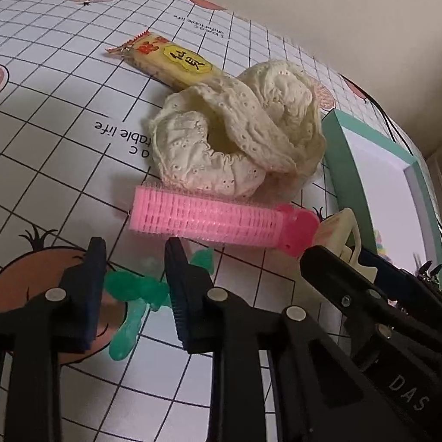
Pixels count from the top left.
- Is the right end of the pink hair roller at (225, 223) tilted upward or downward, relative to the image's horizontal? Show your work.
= Ends: right (317, 235); left (131, 208)
Result: Down
